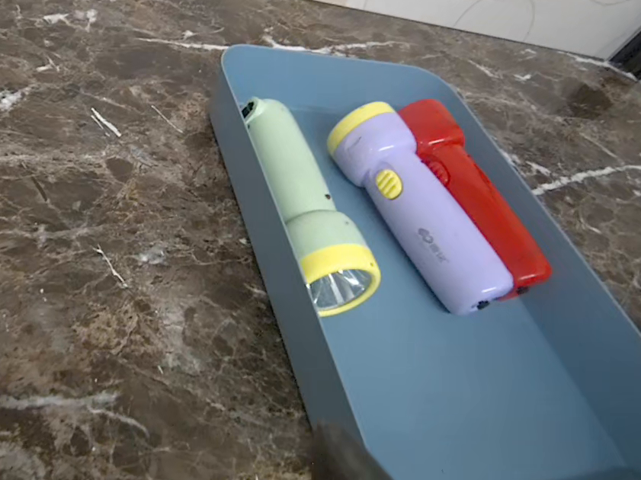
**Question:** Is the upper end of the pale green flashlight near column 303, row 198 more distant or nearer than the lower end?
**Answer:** More distant

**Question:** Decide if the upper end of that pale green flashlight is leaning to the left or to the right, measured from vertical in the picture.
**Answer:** Left

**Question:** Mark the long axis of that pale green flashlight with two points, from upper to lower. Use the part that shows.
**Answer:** column 256, row 96 and column 354, row 307

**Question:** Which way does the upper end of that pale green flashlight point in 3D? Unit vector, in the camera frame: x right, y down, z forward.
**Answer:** x=-0.35, y=-0.78, z=0.51

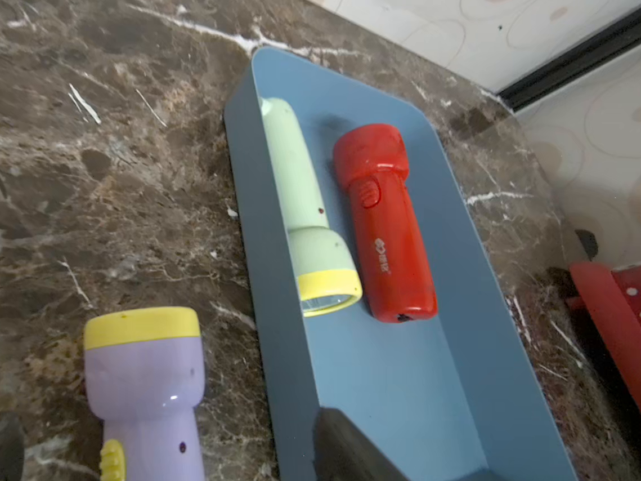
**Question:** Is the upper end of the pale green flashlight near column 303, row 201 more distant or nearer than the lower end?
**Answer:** More distant

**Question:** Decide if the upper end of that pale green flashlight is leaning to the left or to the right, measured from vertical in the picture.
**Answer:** Left

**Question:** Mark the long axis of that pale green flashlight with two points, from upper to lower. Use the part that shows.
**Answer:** column 272, row 95 and column 335, row 311

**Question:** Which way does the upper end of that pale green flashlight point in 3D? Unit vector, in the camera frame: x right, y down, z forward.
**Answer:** x=-0.25, y=-0.88, z=0.40

